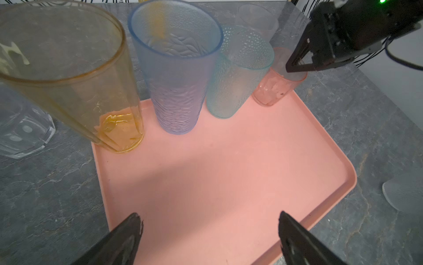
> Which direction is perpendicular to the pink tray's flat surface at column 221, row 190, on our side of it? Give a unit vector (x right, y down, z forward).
(0.20, -0.46, -0.87)
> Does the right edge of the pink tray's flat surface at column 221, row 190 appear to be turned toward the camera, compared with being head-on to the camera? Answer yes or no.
no
